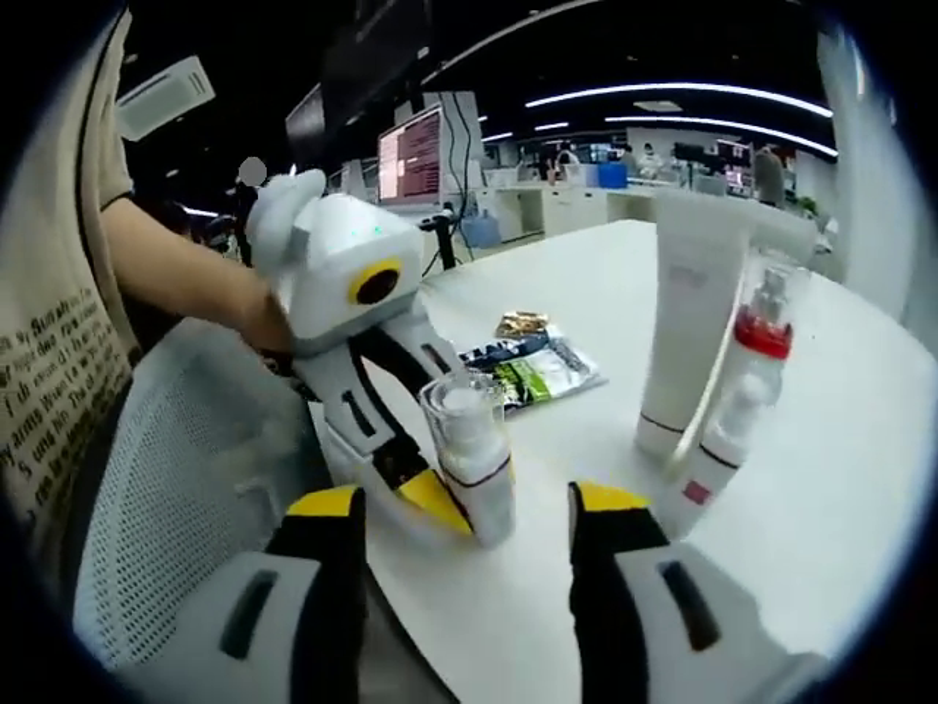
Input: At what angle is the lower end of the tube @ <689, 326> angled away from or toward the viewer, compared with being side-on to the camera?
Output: away from the viewer by 27°
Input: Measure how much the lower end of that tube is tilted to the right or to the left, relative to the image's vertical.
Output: to the left by 10°
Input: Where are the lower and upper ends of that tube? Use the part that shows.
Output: <652, 456> and <698, 192>
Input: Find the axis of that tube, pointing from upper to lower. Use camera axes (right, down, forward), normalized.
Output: x=0.13, y=0.87, z=0.48
